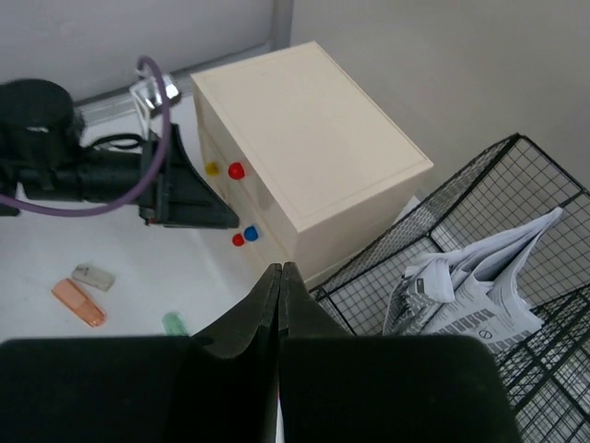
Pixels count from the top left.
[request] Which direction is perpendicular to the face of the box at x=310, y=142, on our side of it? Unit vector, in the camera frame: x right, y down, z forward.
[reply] [0.11, -0.51, -0.85]
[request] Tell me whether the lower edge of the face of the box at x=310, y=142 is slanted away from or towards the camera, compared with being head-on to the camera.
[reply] Towards
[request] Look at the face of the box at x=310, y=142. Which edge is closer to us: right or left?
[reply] Left
